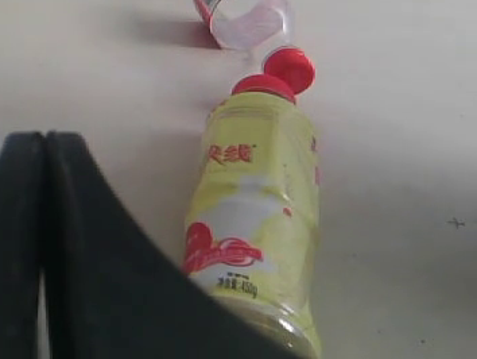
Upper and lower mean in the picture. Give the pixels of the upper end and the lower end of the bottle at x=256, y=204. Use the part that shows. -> x=262, y=74 and x=249, y=348
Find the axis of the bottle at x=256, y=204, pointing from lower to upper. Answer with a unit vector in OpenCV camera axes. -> x=0.08, y=-0.65, z=0.75
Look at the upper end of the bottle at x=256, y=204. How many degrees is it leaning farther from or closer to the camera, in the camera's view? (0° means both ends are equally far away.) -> farther by 49 degrees
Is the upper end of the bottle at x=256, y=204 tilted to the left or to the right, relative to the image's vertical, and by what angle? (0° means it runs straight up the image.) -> right by 3 degrees
